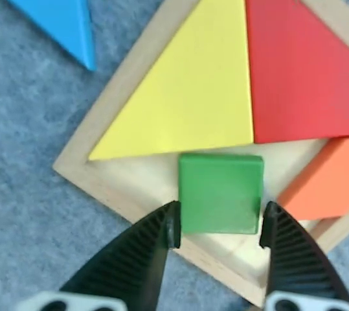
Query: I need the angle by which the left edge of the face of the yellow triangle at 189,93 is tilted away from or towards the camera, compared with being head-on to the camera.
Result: 3° away
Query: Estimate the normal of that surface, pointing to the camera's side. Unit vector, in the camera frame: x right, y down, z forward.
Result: [-0.10, 0.29, -0.95]
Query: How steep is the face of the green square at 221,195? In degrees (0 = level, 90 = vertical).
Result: 1°
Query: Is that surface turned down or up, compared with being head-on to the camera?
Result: down
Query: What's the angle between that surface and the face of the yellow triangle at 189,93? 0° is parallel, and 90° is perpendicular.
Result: 1°
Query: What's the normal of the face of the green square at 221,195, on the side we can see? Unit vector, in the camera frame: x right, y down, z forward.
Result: [-0.11, 0.31, -0.95]
